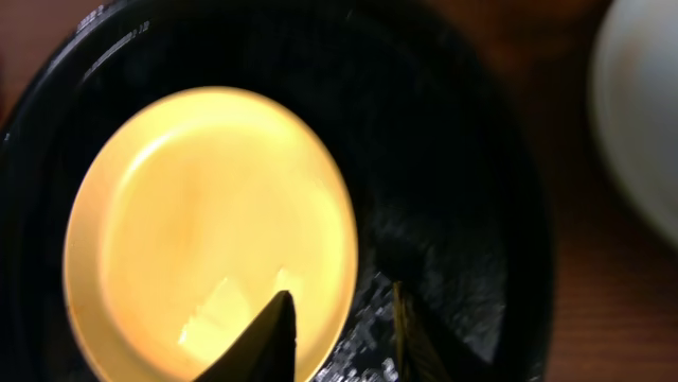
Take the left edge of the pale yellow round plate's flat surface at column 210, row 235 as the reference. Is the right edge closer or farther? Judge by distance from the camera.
closer
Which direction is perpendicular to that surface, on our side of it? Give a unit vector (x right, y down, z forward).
x=-0.21, y=-0.11, z=-0.97
